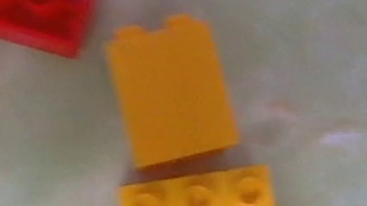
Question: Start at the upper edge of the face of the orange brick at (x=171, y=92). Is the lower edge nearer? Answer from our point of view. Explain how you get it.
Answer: Normal (right, down, forward): [0.06, -0.15, -0.99]
Result: Yes.

